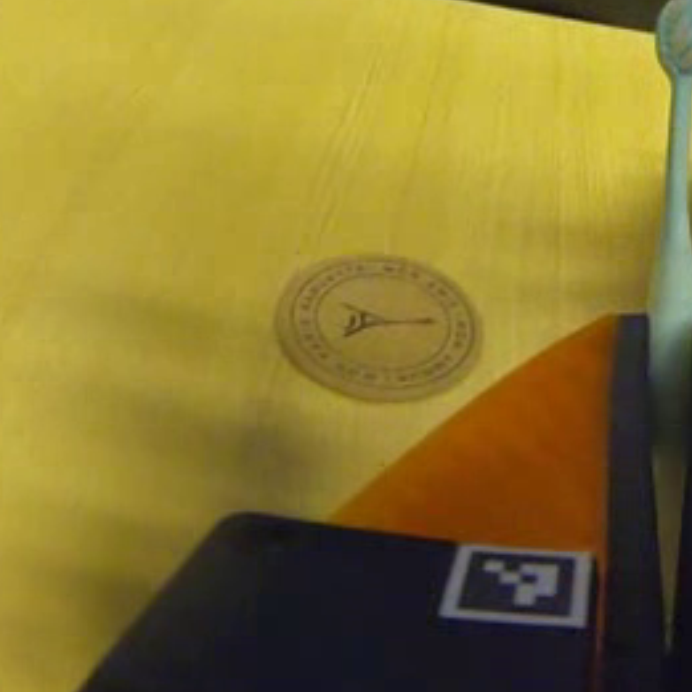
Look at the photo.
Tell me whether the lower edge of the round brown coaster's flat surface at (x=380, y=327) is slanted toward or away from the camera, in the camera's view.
Toward the camera.

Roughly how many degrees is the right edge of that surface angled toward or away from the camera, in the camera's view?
2 degrees away from the camera.

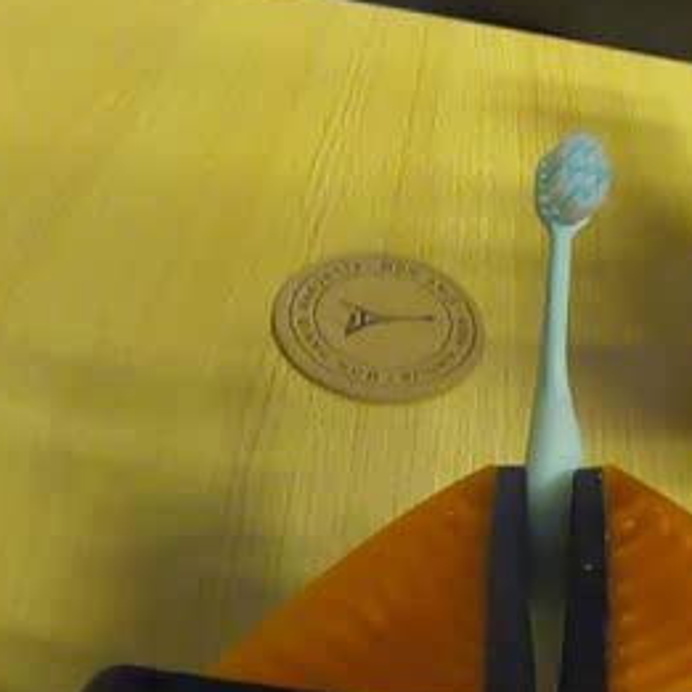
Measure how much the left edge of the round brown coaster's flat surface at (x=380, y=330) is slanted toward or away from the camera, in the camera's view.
7 degrees toward the camera.

